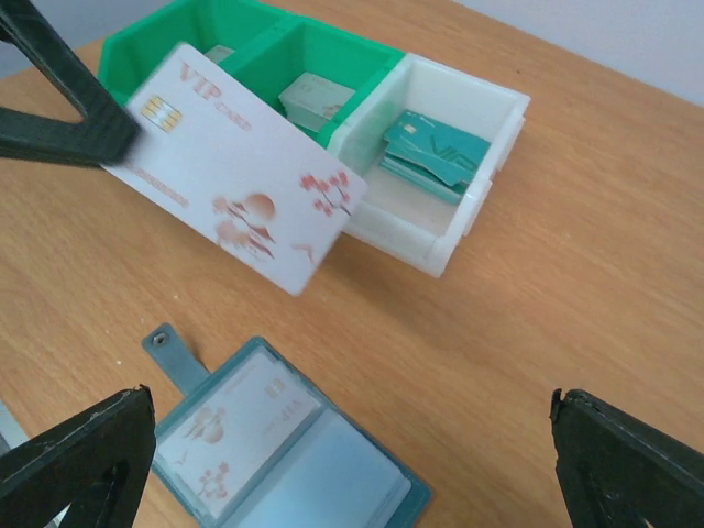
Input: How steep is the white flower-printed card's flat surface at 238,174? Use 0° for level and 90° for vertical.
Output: 33°
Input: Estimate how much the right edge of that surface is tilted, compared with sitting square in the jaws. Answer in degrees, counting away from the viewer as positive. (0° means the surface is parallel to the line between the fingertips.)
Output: 19
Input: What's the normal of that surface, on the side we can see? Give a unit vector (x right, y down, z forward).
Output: (0.32, -0.06, -0.95)
